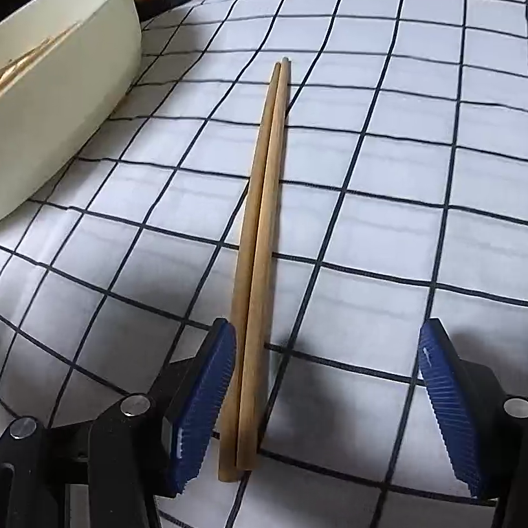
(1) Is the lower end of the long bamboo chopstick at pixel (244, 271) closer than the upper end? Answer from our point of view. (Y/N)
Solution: Y
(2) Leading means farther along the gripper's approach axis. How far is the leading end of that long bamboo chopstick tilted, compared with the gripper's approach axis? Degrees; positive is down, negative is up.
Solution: -42
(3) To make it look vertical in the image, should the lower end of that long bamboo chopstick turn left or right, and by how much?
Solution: Turn it 7° right
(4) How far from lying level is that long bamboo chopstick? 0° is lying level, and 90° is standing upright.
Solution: 0°
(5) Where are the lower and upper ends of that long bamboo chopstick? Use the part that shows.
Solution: (227, 481) and (277, 62)
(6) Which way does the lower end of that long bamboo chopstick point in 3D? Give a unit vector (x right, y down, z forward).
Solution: [-0.09, 0.87, -0.48]
